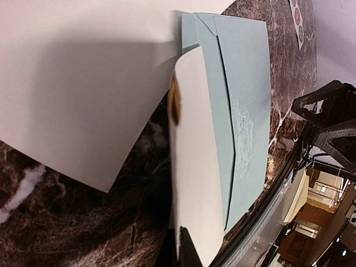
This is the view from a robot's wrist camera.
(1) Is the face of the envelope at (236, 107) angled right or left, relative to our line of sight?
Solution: right
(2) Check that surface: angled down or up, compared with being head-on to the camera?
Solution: down
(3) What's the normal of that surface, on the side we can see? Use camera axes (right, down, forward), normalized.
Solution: x=0.69, y=0.21, z=-0.70
